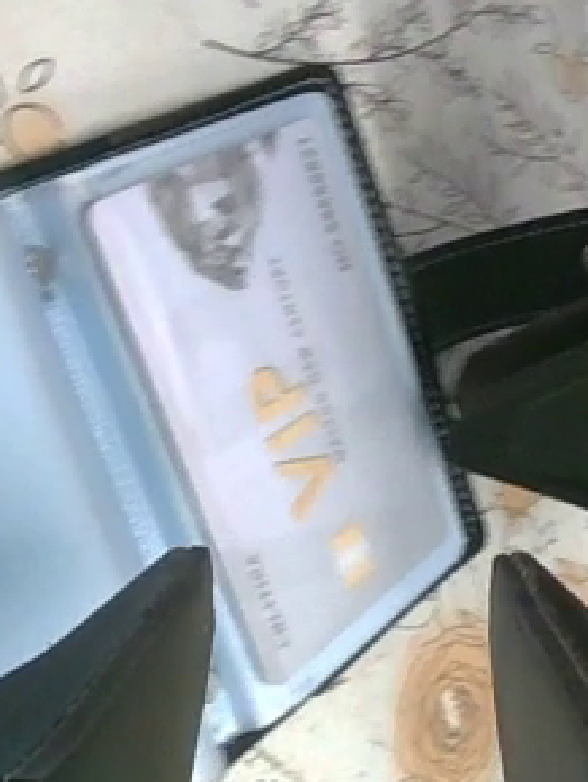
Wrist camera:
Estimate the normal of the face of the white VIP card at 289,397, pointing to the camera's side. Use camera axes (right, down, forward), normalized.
x=0.69, y=-0.01, z=-0.73
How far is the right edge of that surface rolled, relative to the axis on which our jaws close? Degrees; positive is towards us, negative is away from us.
-47
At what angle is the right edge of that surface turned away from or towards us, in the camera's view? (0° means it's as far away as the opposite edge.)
away by 43°
